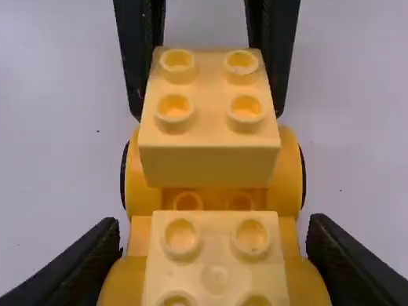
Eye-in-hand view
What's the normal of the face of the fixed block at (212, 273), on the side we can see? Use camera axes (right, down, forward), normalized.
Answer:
(0.01, -0.61, -0.79)
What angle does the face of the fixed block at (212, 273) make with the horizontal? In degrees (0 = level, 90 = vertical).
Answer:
4 deg.
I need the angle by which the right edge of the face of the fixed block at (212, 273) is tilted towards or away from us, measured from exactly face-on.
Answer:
1 deg away.
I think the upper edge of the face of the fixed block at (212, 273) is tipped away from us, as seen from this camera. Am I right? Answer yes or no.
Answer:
Yes.
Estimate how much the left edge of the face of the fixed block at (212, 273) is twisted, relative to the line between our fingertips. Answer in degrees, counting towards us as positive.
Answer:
3
